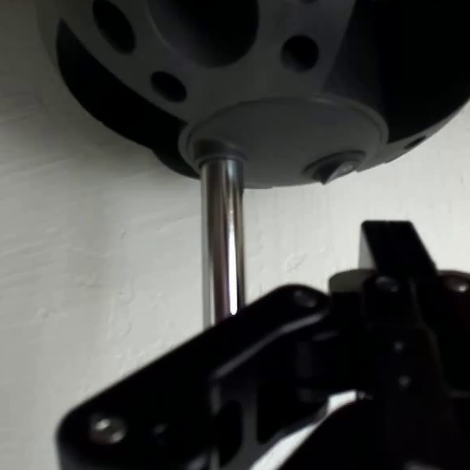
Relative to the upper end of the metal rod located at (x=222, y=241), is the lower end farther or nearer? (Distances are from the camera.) nearer
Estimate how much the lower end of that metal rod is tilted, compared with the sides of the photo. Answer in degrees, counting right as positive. 1
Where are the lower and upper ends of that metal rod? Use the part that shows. (x=224, y=326) and (x=221, y=158)
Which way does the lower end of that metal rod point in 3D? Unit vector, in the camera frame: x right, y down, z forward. x=0.03, y=0.94, z=-0.34
